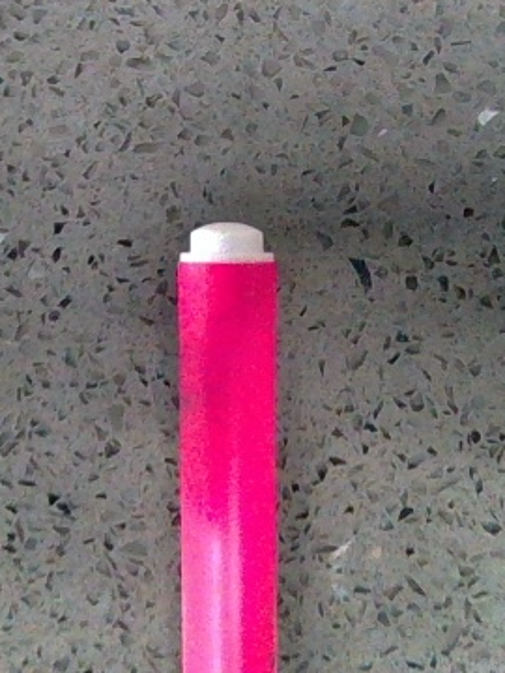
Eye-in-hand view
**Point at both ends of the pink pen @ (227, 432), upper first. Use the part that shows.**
(229, 223) and (225, 672)

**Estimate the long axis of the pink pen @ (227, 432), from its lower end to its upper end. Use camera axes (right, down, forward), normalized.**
x=0.01, y=-0.98, z=-0.17

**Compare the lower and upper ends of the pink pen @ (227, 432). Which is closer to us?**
Upper

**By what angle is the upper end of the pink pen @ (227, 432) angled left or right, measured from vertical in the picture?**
0 deg

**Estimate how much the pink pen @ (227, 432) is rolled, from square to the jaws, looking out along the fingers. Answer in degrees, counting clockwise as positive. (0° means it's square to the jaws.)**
-1

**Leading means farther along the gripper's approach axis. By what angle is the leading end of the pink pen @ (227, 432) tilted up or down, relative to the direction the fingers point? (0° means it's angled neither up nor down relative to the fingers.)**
62 deg up

